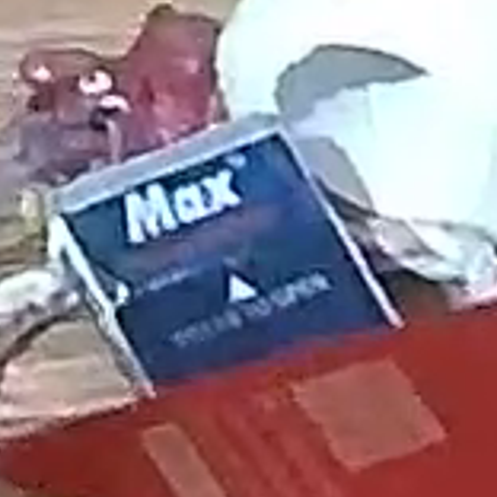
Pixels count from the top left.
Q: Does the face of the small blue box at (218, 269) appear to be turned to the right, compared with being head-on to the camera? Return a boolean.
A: true
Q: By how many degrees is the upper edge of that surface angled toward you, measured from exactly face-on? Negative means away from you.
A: -24
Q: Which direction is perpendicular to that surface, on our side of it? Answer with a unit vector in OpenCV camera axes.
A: [0.19, -0.41, -0.89]
